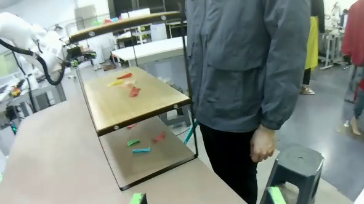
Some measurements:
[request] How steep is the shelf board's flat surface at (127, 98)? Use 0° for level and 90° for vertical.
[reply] 1 deg.
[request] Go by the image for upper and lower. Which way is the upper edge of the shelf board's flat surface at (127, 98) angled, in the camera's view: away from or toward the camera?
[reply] Away from the camera.
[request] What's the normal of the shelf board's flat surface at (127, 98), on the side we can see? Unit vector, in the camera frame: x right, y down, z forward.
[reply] x=-0.11, y=-0.90, z=-0.41
